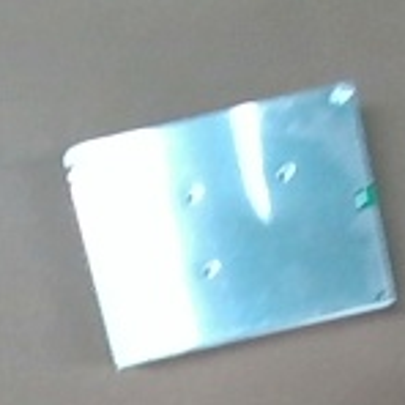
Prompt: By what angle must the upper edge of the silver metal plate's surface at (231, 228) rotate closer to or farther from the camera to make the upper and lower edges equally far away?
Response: Turn it 3 degrees closer to the camera

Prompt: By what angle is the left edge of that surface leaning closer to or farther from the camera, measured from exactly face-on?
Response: 0 degrees

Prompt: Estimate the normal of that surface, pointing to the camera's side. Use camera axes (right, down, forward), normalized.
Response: [-0.03, -0.07, -1.00]

